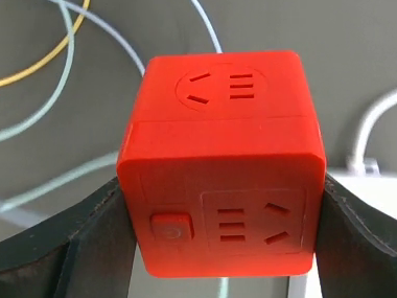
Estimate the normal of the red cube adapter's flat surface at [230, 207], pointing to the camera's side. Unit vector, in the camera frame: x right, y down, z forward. [-0.07, 0.61, -0.79]
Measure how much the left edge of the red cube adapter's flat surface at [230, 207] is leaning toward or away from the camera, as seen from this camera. 1 deg away
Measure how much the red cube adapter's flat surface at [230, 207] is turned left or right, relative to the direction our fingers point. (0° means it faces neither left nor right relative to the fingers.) 1 deg left
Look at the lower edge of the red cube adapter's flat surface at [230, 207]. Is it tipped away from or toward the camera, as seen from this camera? away
